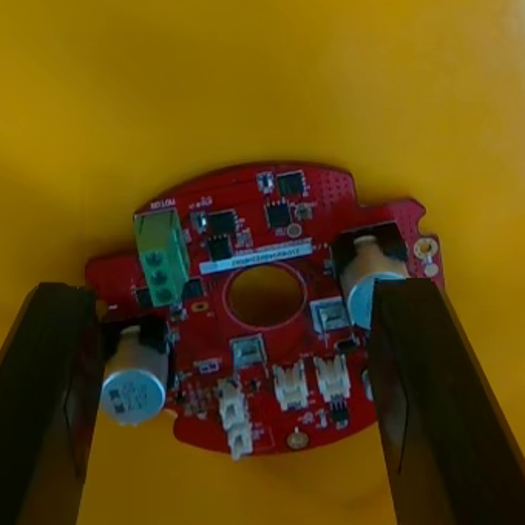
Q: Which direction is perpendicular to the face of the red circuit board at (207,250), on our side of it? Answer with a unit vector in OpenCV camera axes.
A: [0.06, 0.62, -0.78]
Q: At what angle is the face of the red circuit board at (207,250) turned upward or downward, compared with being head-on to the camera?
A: downward by 37 deg
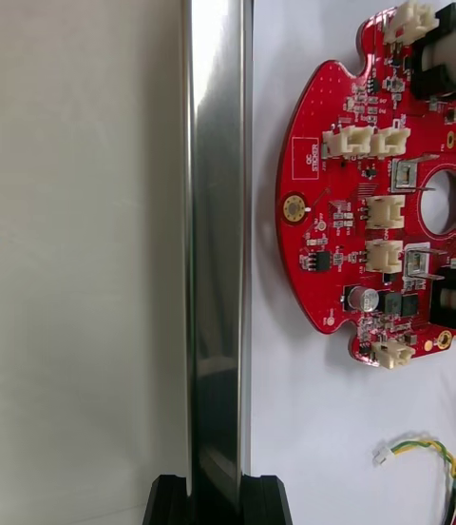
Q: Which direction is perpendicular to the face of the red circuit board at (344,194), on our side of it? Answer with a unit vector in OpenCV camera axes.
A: [0.29, 0.08, -0.95]
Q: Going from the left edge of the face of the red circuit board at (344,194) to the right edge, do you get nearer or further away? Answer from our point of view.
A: further away
